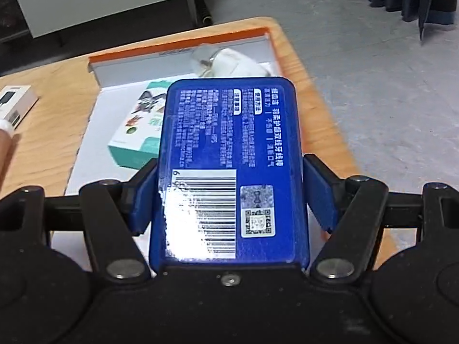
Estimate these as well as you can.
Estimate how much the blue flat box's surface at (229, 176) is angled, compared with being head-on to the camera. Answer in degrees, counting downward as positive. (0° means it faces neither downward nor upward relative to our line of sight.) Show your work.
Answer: Normal (right, down, forward): (-0.02, -0.44, -0.90)
Result: -25
